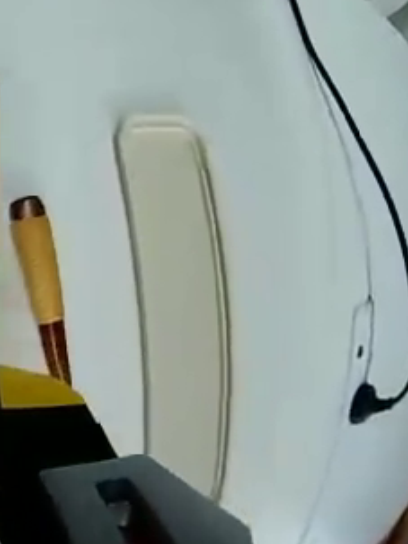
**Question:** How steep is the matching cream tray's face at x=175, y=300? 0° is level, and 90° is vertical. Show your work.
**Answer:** Normal (right, down, forward): (0.63, -0.03, -0.77)
Up: (0.64, -0.04, -0.77)
Result: 1 degree

